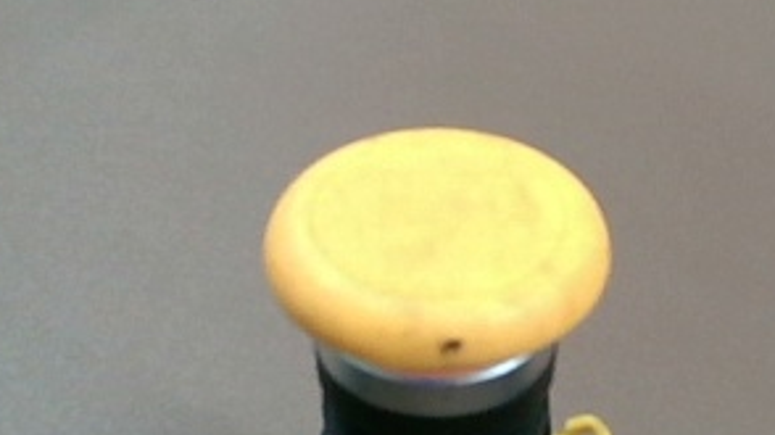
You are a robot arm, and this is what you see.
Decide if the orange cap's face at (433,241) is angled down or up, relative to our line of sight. up
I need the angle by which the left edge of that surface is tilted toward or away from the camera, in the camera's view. 0°
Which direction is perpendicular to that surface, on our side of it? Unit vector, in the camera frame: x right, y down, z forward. (-0.03, -0.75, -0.66)
